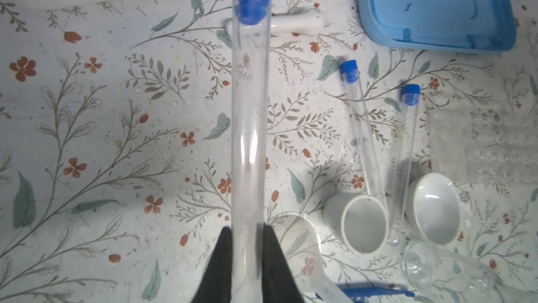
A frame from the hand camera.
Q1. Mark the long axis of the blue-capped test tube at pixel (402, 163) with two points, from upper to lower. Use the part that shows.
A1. (413, 84) and (390, 244)

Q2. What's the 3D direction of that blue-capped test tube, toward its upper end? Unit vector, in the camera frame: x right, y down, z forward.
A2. (0.29, -0.95, 0.13)

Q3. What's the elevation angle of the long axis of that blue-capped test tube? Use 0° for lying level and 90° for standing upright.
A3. 1 deg

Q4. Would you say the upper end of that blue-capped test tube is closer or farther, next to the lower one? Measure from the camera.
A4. farther

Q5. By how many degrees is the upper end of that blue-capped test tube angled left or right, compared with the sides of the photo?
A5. right by 8 deg

